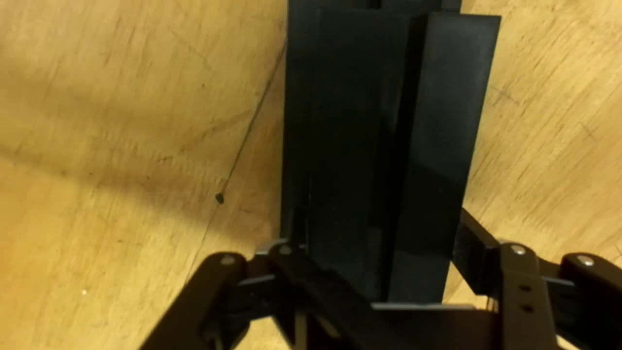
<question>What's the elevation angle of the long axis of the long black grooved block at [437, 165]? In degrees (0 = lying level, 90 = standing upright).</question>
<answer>3 degrees</answer>
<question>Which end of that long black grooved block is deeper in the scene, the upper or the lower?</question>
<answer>The lower end</answer>
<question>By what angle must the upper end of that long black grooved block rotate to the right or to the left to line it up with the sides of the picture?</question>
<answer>Turn it 9 degrees to the left</answer>
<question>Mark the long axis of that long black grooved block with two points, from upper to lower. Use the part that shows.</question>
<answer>[461, 12] and [415, 308]</answer>
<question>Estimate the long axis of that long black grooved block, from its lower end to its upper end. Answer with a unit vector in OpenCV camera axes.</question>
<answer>x=0.03, y=-0.94, z=-0.33</answer>
